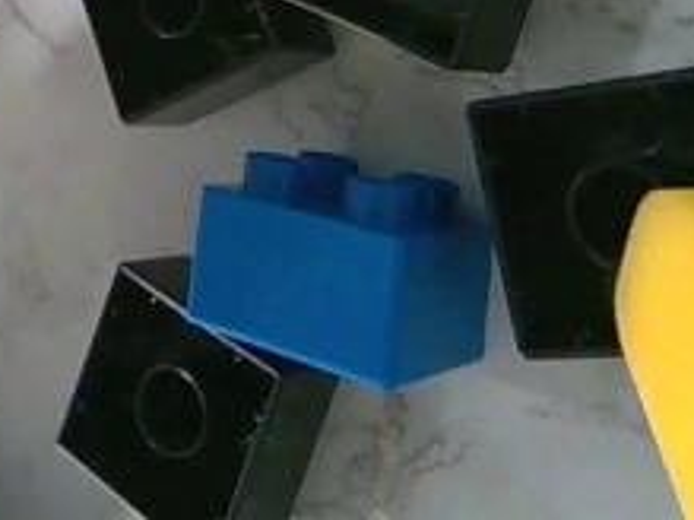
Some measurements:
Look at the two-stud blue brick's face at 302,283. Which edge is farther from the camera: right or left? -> The left edge.
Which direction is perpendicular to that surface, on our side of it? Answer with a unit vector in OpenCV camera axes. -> [-0.44, 0.06, -0.90]
